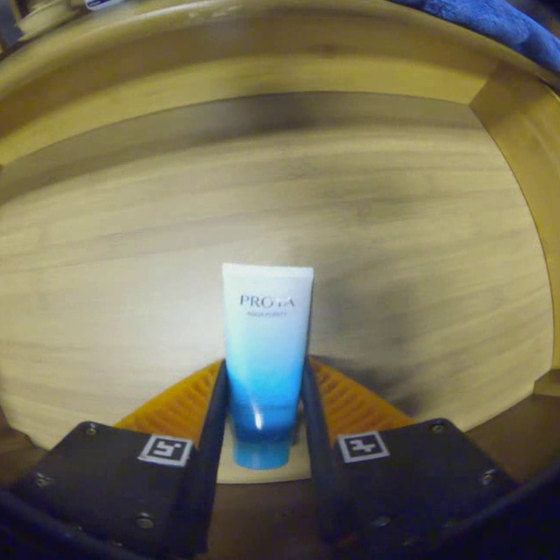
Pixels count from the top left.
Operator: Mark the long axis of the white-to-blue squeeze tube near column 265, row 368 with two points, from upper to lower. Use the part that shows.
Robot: column 268, row 264 and column 260, row 470
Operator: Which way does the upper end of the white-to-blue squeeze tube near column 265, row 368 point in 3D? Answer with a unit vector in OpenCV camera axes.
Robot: (0.03, -1.00, -0.06)
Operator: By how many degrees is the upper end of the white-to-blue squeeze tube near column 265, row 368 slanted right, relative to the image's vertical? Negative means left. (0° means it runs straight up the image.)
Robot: 2
